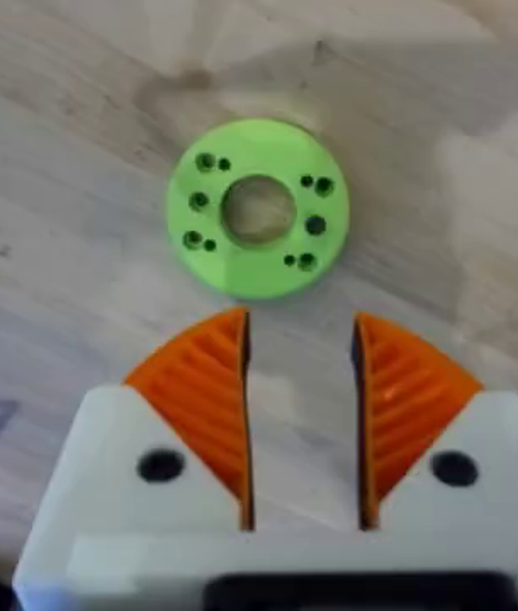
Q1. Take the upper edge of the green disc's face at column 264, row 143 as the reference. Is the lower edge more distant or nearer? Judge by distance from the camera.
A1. more distant

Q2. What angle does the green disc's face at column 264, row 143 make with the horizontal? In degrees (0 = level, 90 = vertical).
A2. 2°

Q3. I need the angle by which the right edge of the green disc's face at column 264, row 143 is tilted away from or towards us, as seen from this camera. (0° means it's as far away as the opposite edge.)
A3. towards us by 2°

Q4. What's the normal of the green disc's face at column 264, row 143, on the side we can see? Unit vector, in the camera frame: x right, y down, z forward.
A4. [-0.04, 0.39, -0.92]

